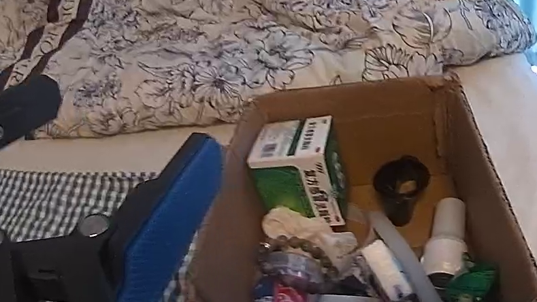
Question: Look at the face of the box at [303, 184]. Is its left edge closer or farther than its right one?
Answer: farther

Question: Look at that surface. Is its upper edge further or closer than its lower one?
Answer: closer

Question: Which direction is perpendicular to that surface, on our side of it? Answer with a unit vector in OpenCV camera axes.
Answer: [-0.22, 0.53, -0.82]

